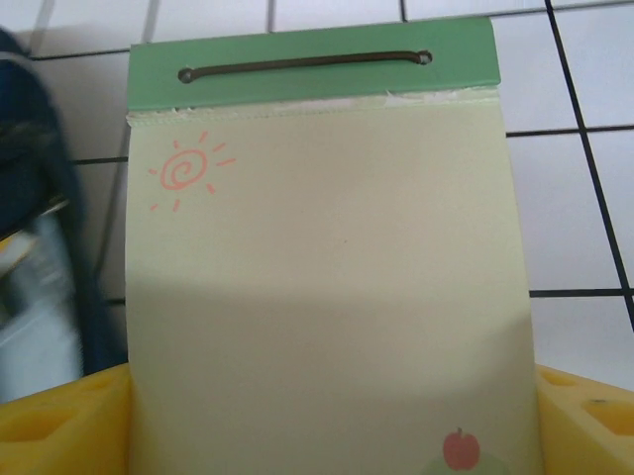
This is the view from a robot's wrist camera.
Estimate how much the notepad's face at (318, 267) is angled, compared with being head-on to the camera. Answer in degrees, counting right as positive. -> -4
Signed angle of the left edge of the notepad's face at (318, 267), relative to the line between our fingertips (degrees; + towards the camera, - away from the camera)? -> -3
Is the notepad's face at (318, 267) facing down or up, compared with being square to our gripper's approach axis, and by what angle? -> Up by 38 deg
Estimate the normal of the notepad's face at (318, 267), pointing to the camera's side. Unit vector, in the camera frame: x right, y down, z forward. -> (-0.07, -0.21, -0.97)
